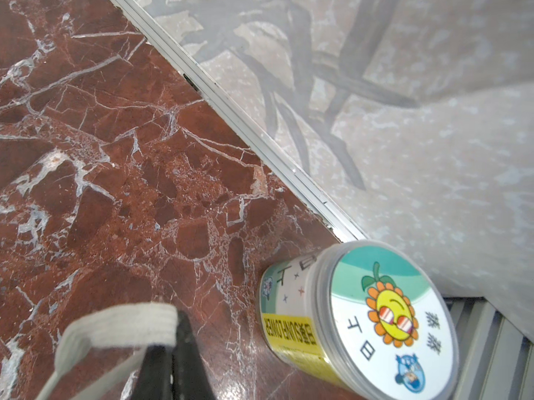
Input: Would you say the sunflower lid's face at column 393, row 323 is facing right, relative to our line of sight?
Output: yes
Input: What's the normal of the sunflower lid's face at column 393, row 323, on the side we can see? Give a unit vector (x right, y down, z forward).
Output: (0.47, -0.34, -0.82)
